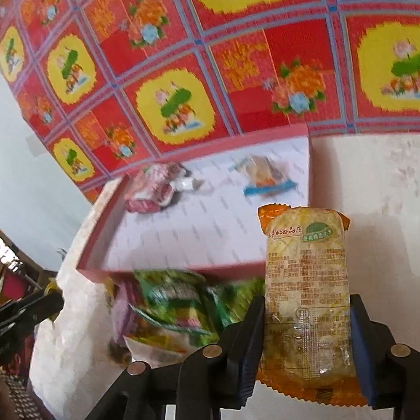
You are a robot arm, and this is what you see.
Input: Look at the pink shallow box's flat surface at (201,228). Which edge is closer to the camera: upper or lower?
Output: The lower edge
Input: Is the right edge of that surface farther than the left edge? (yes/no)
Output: No
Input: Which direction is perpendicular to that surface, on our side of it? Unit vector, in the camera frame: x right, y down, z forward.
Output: [-0.46, -0.64, -0.61]
